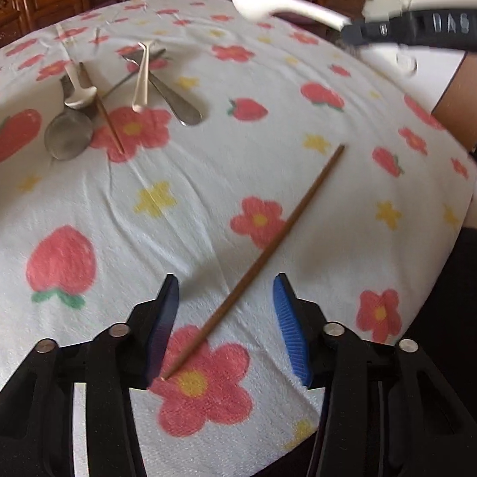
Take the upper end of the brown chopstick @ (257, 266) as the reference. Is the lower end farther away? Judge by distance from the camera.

Nope

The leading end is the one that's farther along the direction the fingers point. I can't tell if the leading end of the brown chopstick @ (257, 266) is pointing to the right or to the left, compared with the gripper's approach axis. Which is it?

Right

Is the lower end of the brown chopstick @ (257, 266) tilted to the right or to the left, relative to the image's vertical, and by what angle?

Left by 37 deg

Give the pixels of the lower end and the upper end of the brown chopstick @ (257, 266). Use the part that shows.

(162, 379) and (342, 145)

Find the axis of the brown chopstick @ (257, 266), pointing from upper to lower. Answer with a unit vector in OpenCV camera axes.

(-0.59, 0.69, -0.43)

